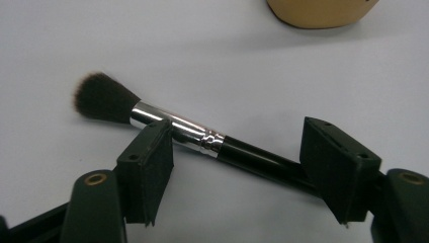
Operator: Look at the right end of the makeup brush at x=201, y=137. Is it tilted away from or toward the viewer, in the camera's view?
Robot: Toward.
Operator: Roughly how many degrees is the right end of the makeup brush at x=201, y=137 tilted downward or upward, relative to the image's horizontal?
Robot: Down by 22 deg.
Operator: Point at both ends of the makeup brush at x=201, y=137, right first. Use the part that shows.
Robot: x=321, y=186 and x=78, y=86
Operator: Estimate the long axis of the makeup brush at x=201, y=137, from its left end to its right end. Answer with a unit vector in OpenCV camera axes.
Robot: [0.92, 0.37, -0.12]
